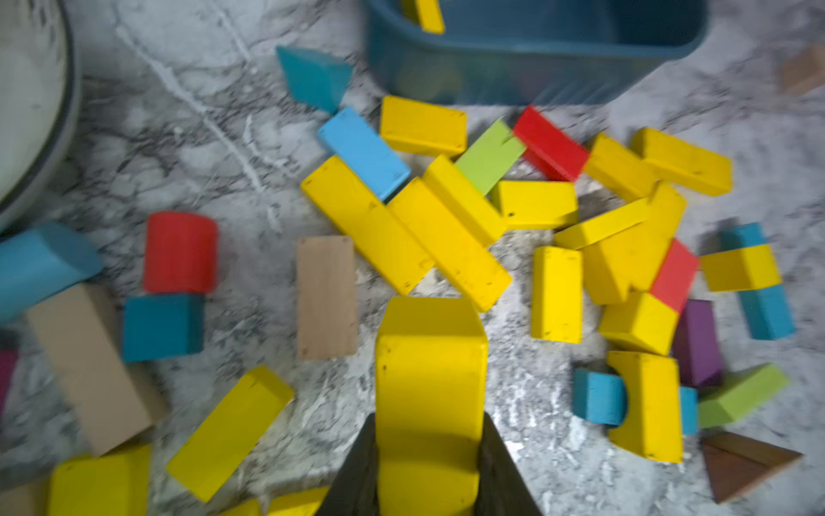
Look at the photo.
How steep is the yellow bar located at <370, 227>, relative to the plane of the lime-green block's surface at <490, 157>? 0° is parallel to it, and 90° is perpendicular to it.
1 deg
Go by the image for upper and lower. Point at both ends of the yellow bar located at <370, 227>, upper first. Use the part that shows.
<317, 167> and <419, 281>
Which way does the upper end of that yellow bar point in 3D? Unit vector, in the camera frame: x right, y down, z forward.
(-0.69, -0.72, -0.01)
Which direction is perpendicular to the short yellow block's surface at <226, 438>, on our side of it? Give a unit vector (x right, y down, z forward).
(0.17, -0.15, -0.97)
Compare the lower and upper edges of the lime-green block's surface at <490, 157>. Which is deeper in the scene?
The upper edge
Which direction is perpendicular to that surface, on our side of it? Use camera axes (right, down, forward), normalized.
(0.17, -0.18, -0.97)
